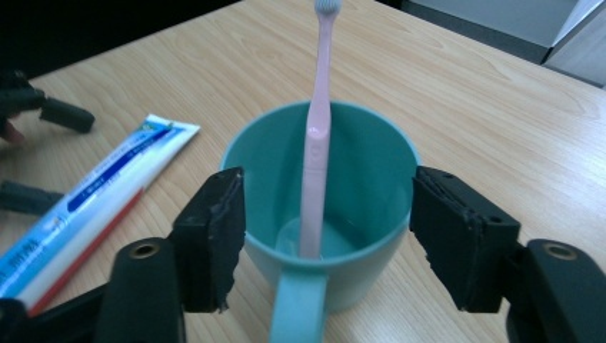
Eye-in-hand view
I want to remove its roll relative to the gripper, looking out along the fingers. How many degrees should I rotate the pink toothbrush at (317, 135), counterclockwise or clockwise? Turn it 4° CCW
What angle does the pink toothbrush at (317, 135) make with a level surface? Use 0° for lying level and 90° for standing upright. 48°
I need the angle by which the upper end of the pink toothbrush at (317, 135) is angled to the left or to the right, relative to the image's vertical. 4° right
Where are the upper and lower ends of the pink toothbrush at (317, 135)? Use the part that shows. (328, 0) and (308, 259)
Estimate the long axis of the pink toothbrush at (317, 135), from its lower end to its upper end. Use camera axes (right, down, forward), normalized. [0.07, -0.98, -0.17]
